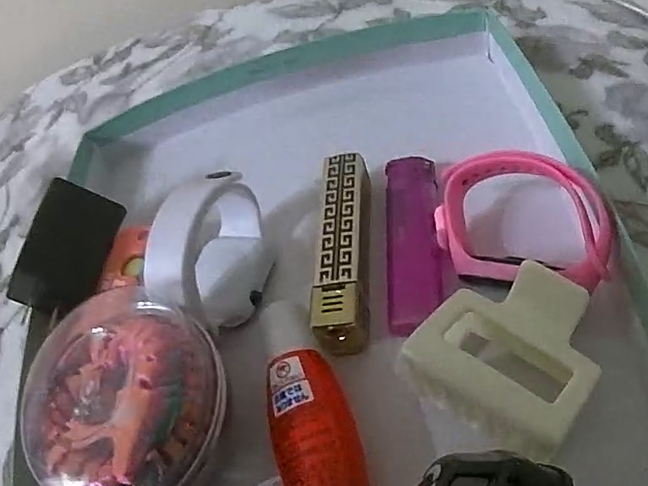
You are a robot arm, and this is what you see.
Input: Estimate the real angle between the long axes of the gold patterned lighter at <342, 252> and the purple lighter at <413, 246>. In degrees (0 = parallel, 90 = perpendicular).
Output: 1 deg.
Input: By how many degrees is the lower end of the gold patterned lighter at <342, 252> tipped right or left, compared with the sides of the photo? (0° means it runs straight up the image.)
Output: Left by 4 deg.
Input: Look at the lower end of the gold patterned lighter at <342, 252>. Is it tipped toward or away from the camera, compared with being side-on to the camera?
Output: Toward.
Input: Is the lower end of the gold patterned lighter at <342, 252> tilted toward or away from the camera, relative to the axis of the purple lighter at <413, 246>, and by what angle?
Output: Toward by 1 deg.
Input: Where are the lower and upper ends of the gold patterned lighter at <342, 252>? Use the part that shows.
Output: <336, 353> and <351, 152>
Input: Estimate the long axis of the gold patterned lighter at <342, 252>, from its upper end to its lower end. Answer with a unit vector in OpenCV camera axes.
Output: x=-0.07, y=0.80, z=-0.60
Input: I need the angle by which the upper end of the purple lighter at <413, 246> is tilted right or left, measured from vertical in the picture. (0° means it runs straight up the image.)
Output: Left by 1 deg.
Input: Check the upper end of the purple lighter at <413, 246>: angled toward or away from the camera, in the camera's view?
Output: Away.
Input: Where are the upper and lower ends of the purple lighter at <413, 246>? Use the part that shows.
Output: <411, 156> and <415, 335>
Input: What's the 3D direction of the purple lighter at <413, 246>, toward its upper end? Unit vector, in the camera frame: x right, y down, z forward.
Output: x=0.05, y=-0.81, z=0.59
